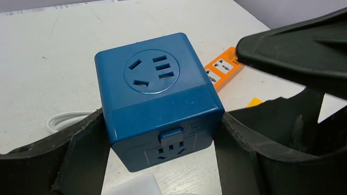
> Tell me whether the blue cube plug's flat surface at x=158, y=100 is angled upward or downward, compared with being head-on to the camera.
Upward.
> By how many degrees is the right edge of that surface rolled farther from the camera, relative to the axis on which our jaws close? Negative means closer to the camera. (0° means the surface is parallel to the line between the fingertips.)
-2
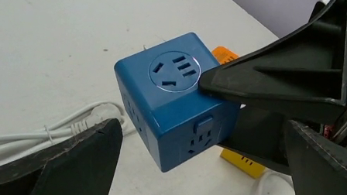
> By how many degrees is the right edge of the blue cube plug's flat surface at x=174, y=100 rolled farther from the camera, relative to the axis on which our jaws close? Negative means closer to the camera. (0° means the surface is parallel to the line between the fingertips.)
5
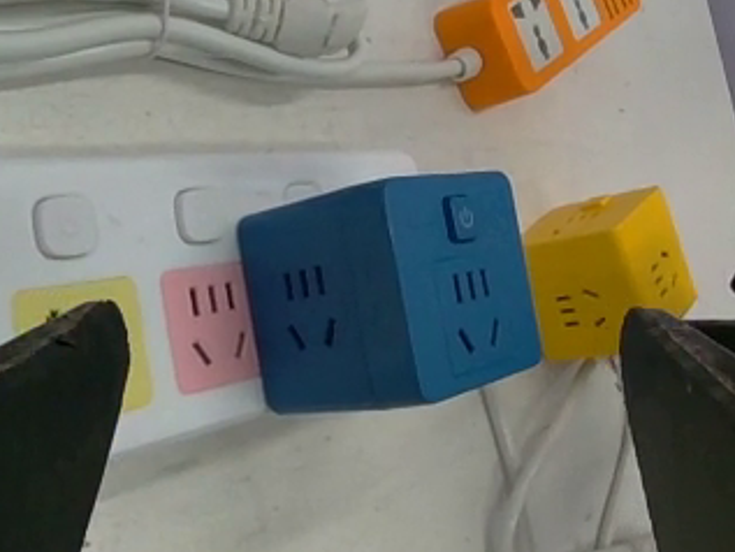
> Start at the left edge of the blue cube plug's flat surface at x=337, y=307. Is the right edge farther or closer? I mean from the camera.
Closer.
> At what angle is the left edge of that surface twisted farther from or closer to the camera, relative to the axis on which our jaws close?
38° farther from the camera.
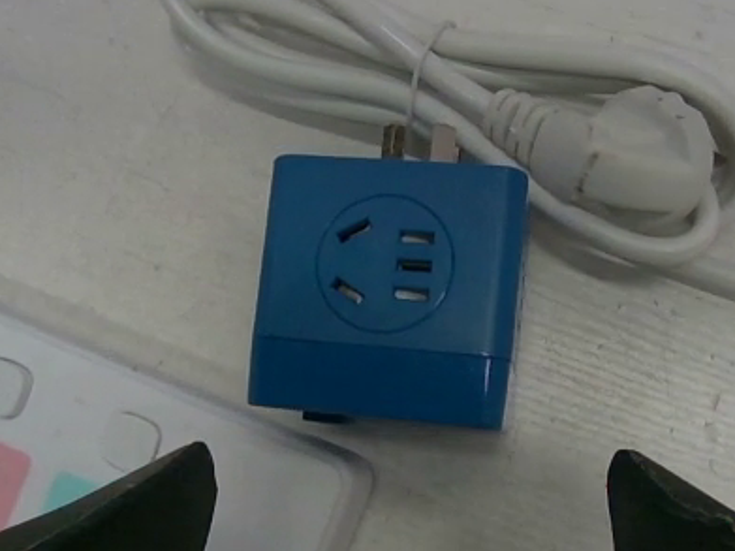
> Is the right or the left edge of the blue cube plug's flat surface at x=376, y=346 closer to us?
The right edge.
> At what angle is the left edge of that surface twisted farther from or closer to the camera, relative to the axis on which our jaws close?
6° farther from the camera.
